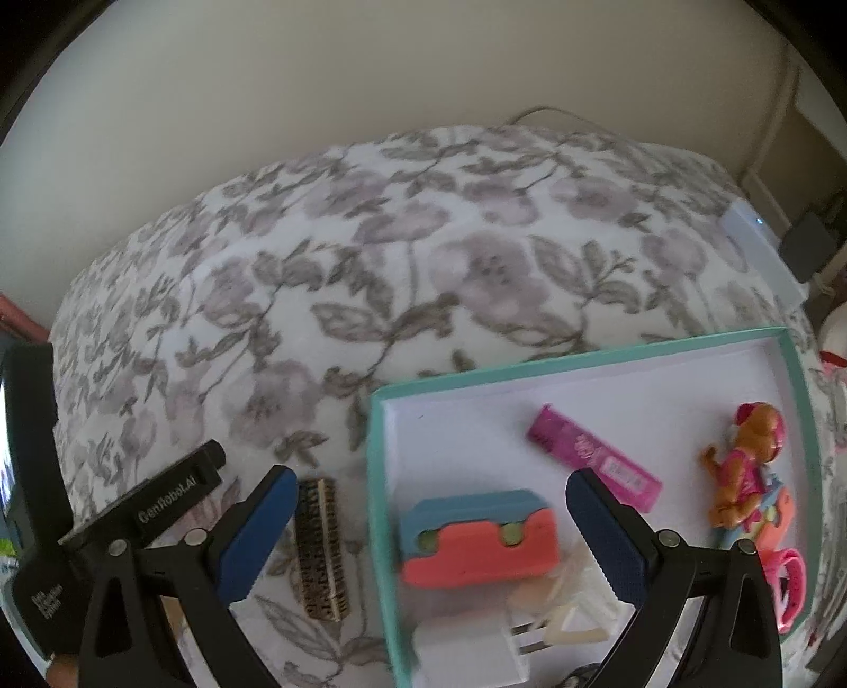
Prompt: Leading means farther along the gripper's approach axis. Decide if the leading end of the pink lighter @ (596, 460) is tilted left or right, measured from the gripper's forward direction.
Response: left

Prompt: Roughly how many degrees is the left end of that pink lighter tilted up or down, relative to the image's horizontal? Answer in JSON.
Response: {"direction": "up", "degrees": 33}

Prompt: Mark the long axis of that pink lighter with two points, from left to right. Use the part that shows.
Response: (534, 420) and (657, 499)

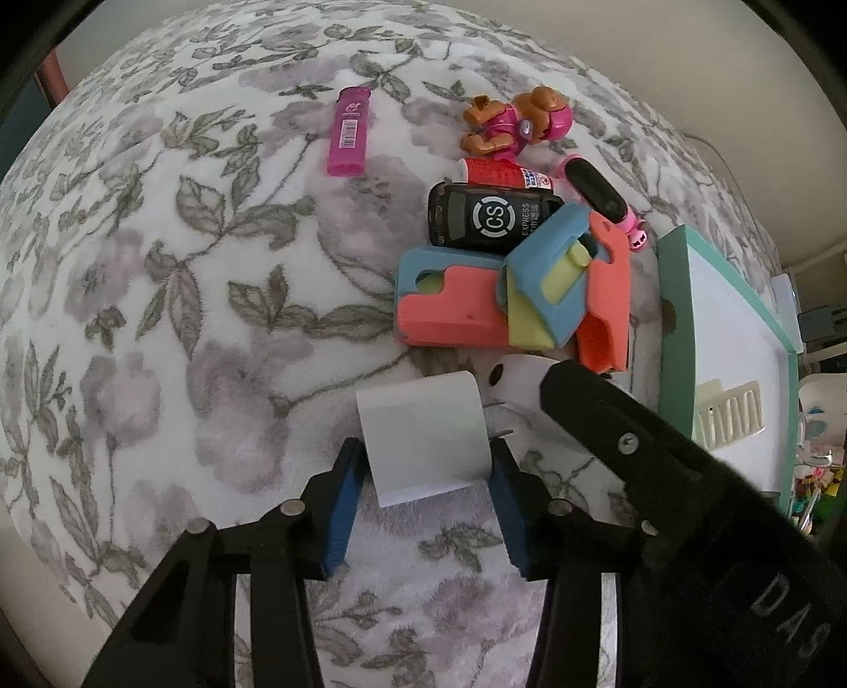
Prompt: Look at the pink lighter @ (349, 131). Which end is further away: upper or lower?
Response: upper

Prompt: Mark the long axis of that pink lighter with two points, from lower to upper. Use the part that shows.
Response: (344, 176) and (356, 86)

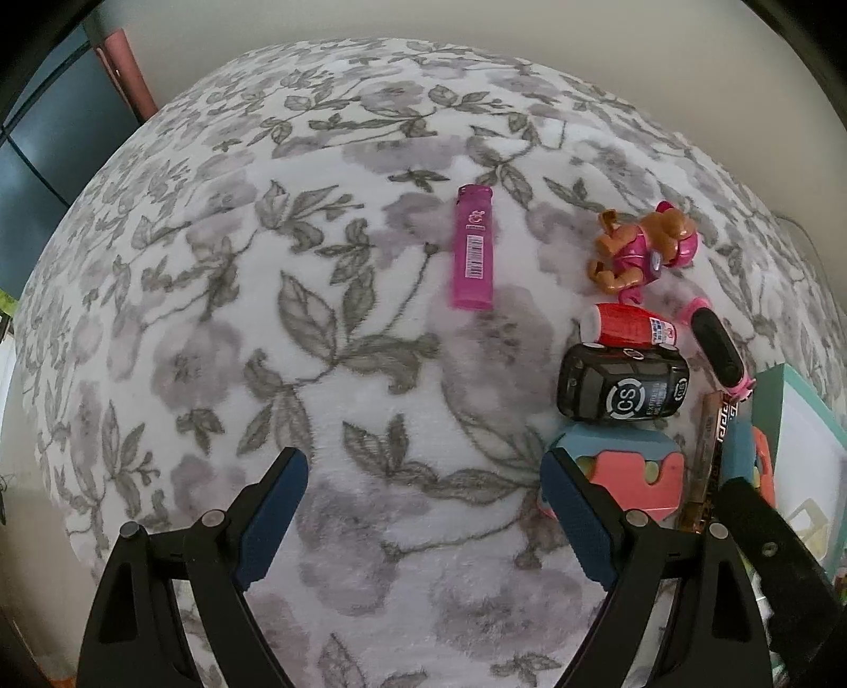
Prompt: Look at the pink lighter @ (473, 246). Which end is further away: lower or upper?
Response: upper

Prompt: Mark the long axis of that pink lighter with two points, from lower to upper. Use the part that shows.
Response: (471, 309) and (474, 184)

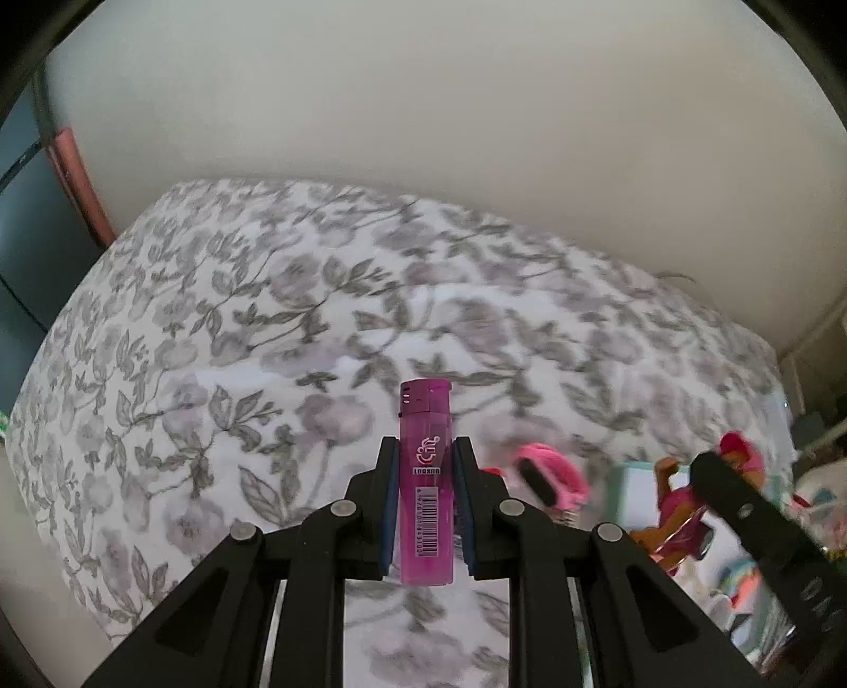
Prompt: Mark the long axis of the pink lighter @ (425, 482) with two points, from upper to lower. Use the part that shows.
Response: (425, 378) and (426, 585)

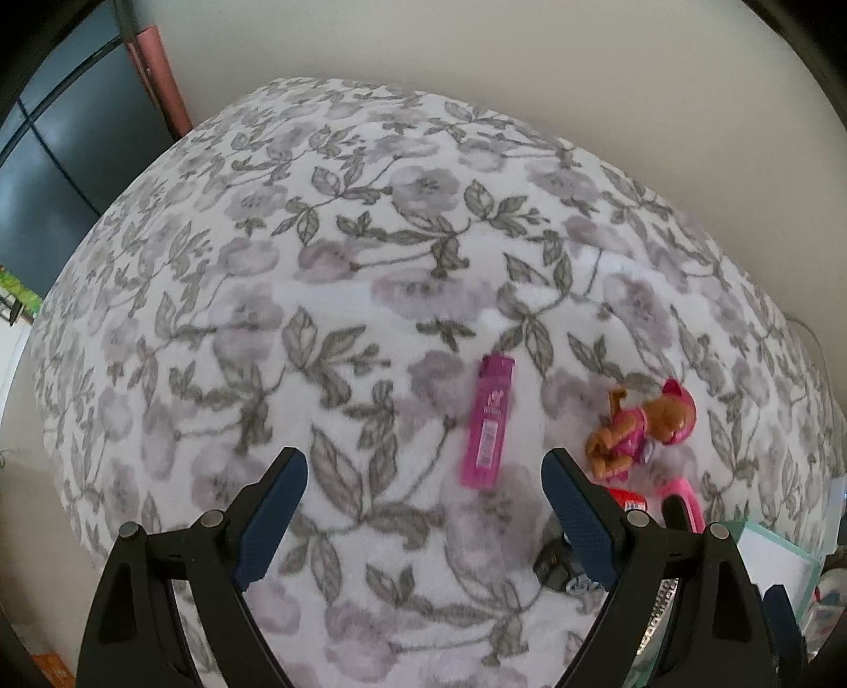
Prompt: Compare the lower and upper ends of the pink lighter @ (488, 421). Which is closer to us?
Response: lower

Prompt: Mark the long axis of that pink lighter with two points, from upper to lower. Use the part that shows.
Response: (498, 353) and (476, 489)

